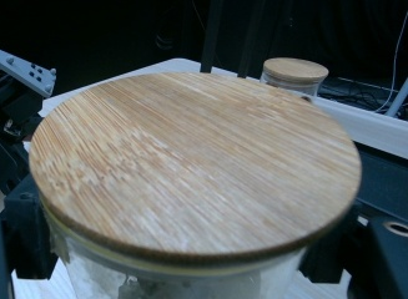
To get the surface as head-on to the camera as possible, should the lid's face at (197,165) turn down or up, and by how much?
Turn it down by 49 degrees.
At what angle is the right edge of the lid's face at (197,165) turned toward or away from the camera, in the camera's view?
Away from the camera by 10 degrees.
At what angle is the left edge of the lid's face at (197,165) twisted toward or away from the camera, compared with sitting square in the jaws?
Away from the camera by 1 degree.
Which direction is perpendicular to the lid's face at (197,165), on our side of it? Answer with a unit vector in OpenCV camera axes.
x=0.12, y=-0.79, z=-0.61
